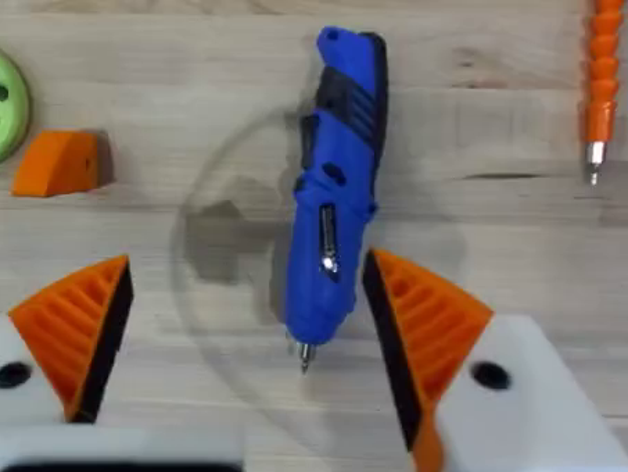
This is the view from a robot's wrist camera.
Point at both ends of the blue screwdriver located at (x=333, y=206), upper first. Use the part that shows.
(x=364, y=29) and (x=304, y=371)

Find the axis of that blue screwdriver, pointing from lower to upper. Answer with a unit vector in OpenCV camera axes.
[0.17, -0.98, -0.07]

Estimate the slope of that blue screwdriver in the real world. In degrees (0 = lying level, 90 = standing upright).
3°

